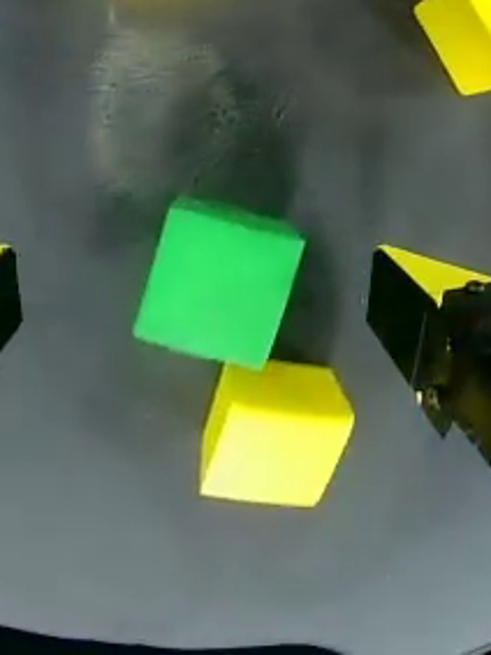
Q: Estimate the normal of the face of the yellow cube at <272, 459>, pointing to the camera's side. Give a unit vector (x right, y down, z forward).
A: [0.03, 0.35, -0.94]
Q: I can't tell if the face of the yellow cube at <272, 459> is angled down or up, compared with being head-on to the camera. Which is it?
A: down
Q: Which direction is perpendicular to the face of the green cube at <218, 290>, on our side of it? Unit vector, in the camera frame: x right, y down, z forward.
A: [0.06, 0.38, -0.92]
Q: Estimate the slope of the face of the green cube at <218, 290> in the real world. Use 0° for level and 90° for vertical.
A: 2 deg
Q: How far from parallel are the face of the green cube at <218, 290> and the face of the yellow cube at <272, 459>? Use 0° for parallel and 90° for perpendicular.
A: 2 deg
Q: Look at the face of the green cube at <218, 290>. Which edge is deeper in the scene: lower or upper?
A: lower
